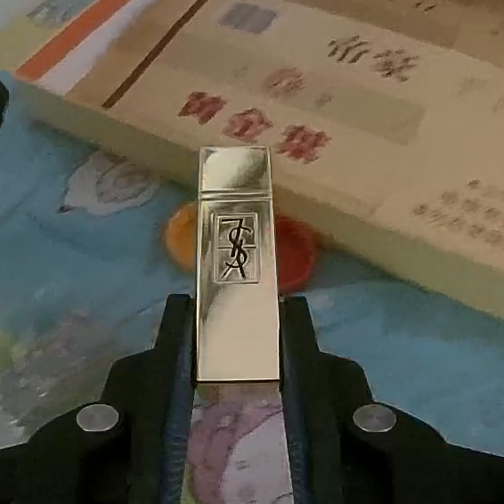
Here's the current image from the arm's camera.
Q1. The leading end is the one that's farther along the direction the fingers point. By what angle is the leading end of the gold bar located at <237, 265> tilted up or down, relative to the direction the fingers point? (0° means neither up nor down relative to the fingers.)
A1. 45° up

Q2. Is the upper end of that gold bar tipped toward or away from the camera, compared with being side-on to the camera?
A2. Away

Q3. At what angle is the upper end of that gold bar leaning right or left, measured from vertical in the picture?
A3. 0°

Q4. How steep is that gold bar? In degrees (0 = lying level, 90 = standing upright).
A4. 10°

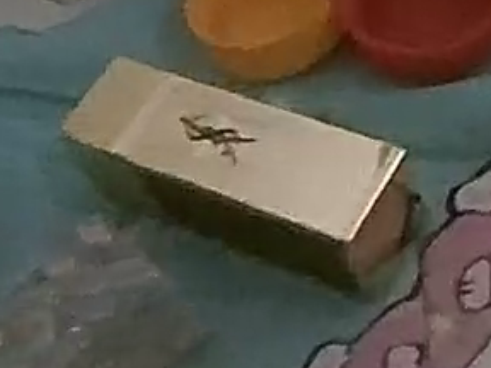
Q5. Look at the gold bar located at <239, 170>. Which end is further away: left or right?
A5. Left

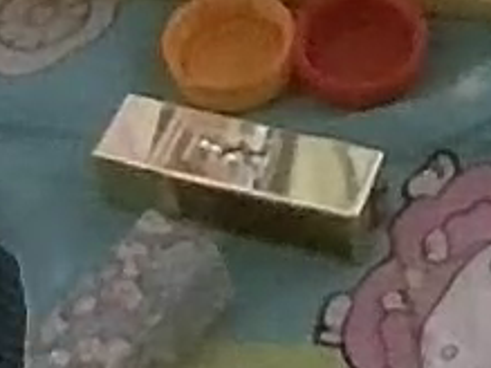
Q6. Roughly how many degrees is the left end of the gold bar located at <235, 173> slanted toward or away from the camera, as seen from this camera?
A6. 21° away

